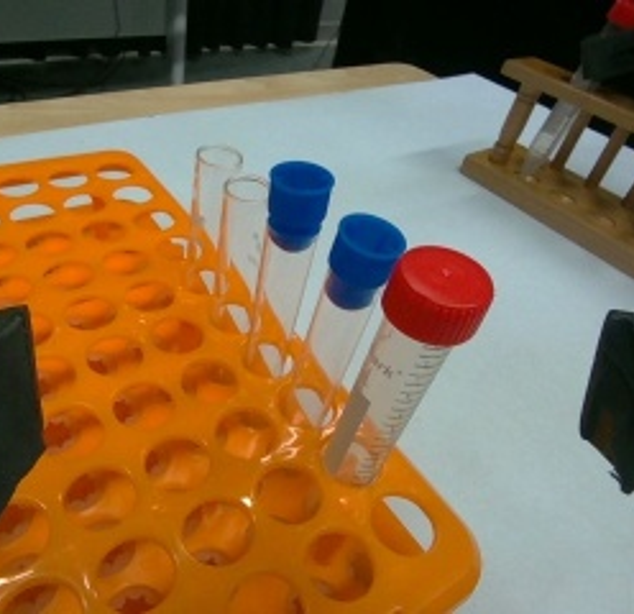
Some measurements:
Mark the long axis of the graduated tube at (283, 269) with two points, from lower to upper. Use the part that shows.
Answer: (262, 374) and (304, 161)
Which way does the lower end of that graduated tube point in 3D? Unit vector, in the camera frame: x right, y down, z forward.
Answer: [-0.18, 0.67, 0.72]
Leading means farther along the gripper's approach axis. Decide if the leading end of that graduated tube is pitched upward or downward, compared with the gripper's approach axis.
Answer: down
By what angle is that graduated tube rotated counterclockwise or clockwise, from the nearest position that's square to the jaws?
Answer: CW by 7 degrees
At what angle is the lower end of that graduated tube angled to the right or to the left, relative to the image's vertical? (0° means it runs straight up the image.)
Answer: left by 11 degrees
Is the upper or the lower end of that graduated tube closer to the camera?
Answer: upper
